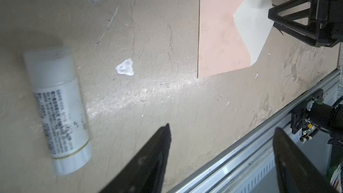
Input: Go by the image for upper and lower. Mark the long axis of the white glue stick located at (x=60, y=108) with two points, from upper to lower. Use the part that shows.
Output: (x=48, y=48) and (x=72, y=172)
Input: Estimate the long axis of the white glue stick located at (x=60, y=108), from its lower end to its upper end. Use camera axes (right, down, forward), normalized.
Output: x=-0.10, y=-0.89, z=-0.44
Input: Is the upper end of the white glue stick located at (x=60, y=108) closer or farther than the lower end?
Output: Closer
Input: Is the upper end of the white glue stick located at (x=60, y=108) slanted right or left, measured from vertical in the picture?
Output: Left
